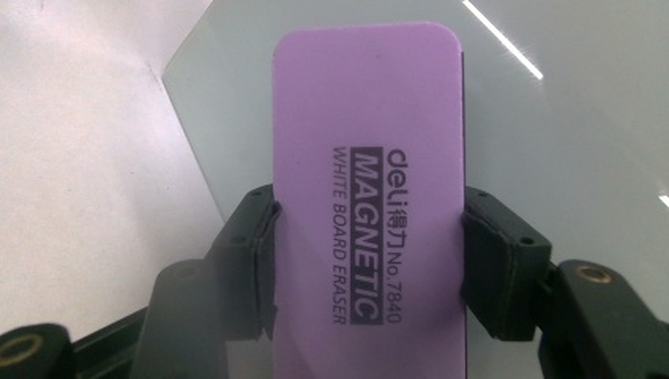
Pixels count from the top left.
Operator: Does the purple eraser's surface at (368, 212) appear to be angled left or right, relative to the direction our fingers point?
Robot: Left
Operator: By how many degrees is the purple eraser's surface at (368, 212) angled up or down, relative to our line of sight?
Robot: 4 deg down
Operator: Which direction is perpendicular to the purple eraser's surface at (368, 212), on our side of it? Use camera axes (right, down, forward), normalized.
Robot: x=-0.13, y=0.01, z=-0.99
